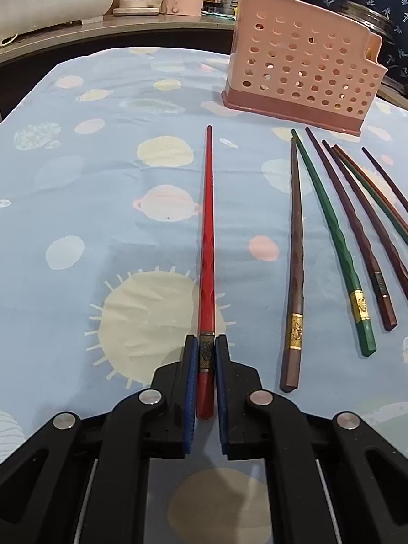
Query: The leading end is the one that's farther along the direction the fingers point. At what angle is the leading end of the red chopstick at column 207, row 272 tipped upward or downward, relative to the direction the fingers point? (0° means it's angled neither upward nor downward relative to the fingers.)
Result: 39 deg upward.
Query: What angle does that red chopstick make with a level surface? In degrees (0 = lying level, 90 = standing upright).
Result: 1 deg.
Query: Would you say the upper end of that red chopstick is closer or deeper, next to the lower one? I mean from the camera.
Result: Deeper.
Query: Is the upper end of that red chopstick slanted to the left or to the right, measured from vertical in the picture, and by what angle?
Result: 1 deg to the right.
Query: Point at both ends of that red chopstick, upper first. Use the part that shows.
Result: column 209, row 125 and column 205, row 418
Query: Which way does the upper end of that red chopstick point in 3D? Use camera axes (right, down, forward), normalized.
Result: x=0.02, y=-0.82, z=0.57
